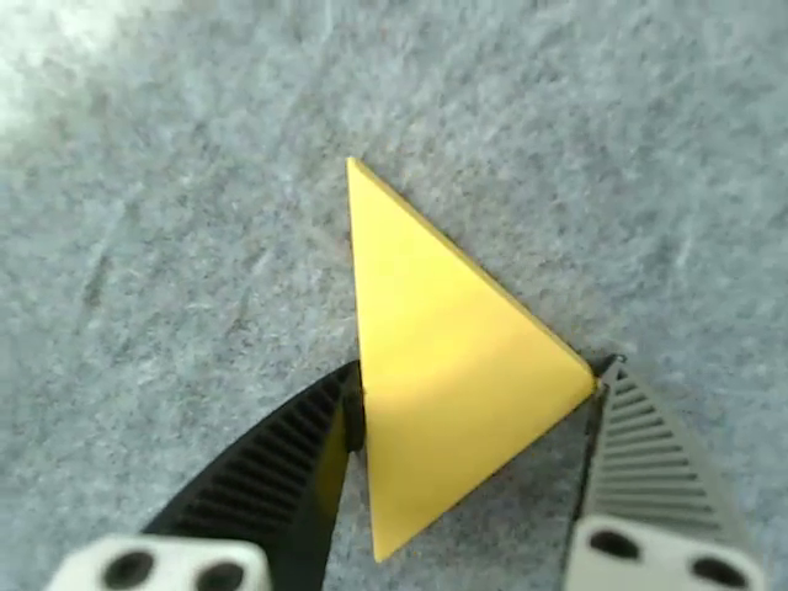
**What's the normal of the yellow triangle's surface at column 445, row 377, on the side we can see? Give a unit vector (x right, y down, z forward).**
x=0.03, y=0.45, z=-0.89

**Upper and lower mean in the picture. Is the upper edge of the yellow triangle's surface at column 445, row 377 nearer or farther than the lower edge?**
Nearer.

